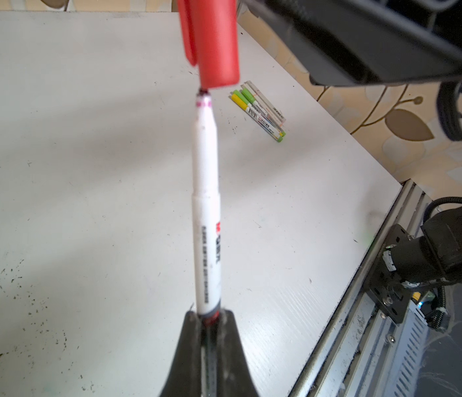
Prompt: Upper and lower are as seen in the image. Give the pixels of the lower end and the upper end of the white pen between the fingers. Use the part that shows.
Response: (x=208, y=325) and (x=205, y=89)

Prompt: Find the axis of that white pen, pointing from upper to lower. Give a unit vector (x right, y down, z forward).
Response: [-0.02, 0.96, 0.26]

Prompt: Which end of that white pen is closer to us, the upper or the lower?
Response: upper

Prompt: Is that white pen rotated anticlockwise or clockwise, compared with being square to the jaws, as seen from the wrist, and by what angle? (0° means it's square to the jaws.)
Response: 0°

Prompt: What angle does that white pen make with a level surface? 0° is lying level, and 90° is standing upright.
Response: 44°

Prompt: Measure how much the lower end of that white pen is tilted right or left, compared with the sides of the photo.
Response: 1° right

